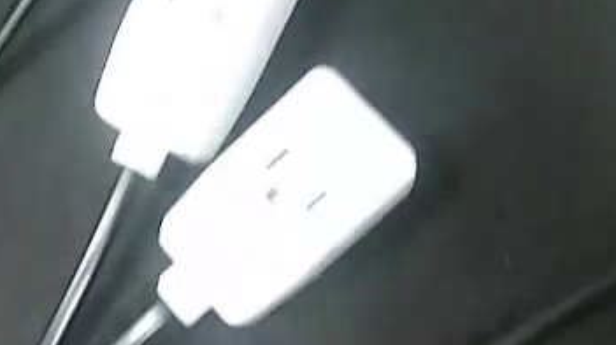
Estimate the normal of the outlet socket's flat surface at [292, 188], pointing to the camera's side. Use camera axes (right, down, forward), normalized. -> x=-0.08, y=-0.13, z=-0.99
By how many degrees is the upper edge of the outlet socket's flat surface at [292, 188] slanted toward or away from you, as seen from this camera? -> Away from me by 7°.
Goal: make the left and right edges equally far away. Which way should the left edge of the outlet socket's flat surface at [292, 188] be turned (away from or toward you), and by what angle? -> Turn it toward me by 6°.
